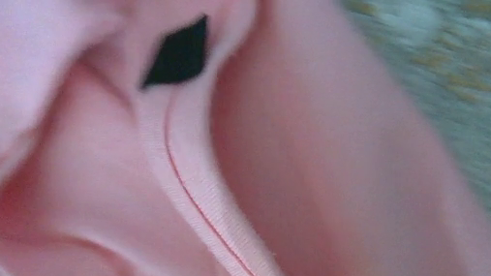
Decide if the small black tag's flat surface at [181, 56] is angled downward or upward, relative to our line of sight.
up
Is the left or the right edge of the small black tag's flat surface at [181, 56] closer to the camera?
right
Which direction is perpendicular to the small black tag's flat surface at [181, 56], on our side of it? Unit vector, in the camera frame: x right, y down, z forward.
[-0.33, -0.35, -0.88]
